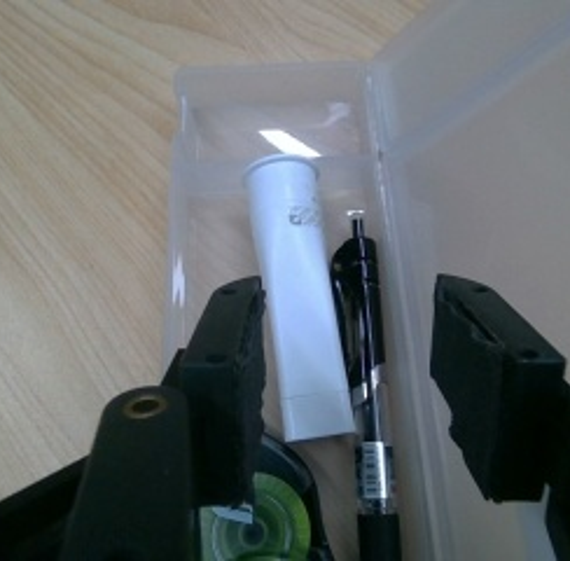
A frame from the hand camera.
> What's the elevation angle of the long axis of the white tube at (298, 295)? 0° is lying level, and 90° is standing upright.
9°
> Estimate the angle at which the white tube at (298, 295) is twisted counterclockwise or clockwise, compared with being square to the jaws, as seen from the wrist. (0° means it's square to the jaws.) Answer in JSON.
{"direction": "counterclockwise", "degrees": 11}
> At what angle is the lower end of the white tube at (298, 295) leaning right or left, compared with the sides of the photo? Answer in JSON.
{"direction": "right", "degrees": 9}
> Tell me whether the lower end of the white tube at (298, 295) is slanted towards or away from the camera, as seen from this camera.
Towards
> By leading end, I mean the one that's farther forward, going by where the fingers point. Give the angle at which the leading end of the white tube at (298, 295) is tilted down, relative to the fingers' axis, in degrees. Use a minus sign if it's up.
-60
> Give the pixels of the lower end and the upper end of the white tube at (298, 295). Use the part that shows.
(320, 436) and (276, 156)
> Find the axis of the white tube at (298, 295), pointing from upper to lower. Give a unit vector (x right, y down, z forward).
x=0.15, y=0.97, z=-0.21
